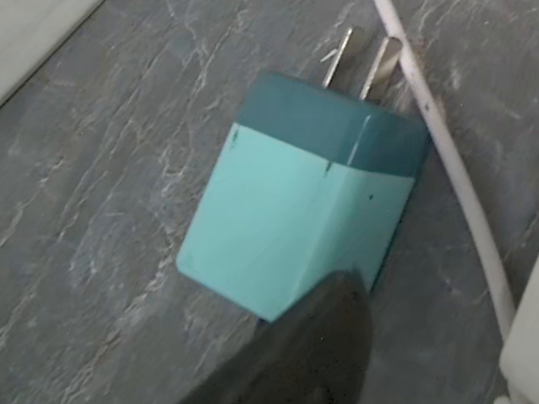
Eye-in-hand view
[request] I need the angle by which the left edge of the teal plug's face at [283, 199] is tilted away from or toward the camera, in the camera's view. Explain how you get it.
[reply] Normal (right, down, forward): x=-0.70, y=-0.08, z=-0.71
Result: 44° away
